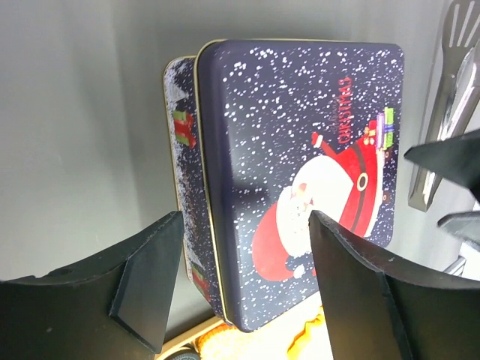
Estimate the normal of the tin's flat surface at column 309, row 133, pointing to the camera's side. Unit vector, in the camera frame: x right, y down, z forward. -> x=0.57, y=0.18, z=-0.80
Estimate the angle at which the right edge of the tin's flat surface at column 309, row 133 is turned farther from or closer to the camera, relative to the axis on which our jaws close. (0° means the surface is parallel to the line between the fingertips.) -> farther by 37°
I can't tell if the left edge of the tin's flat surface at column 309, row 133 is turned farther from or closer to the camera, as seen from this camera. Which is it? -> closer
